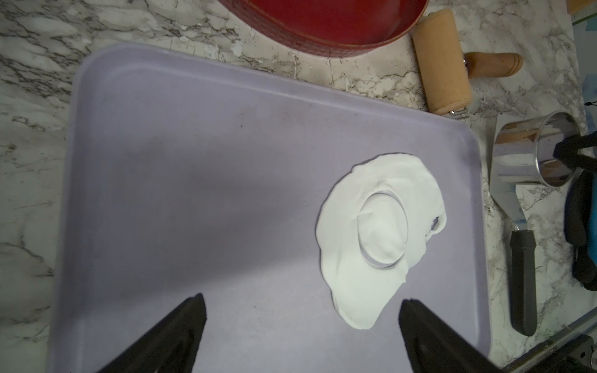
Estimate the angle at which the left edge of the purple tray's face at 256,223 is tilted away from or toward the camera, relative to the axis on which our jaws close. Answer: 21 deg toward
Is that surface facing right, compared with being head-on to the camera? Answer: Yes
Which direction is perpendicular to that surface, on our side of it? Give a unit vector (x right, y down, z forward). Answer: (0.35, -0.10, -0.93)
